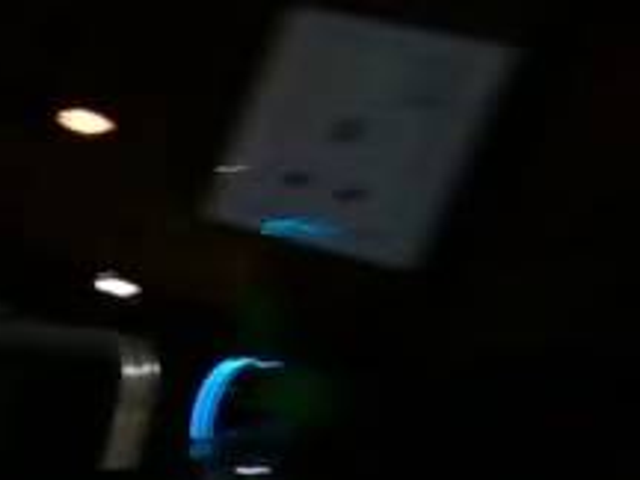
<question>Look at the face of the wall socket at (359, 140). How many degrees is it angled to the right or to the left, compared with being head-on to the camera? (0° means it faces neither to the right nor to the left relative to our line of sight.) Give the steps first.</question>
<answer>Normal (right, down, forward): (0.00, -0.23, -0.97)
Result: Right by 1°.</answer>
